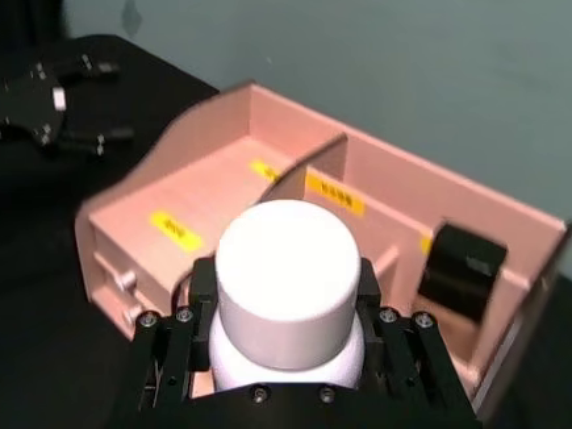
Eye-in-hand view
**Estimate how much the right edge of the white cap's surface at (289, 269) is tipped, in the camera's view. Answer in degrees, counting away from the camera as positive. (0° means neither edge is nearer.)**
0

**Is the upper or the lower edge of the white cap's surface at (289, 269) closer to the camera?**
the lower edge

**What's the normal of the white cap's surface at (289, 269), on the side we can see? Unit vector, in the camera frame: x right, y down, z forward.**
x=0.00, y=-0.75, z=-0.66

